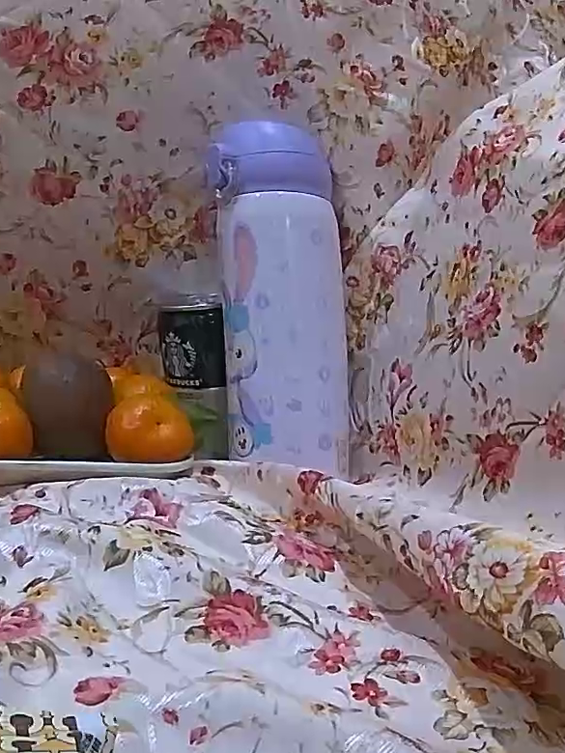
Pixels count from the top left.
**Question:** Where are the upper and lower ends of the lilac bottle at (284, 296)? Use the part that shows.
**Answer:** (263, 120) and (293, 476)

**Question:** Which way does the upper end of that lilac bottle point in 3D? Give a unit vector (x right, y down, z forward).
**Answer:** [-0.03, -1.00, 0.01]

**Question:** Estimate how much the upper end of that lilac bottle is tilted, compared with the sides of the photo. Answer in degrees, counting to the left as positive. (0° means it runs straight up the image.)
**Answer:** 5

